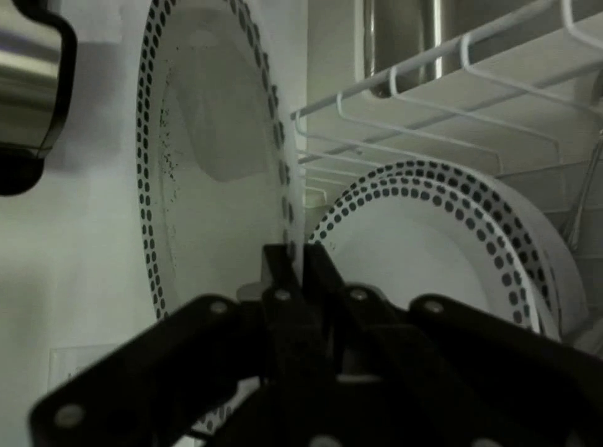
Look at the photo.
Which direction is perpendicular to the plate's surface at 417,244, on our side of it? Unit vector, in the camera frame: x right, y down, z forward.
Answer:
[-0.78, -0.08, -0.62]
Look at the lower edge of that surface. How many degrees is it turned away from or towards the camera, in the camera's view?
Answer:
4° towards
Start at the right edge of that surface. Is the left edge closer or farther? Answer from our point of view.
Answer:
Farther
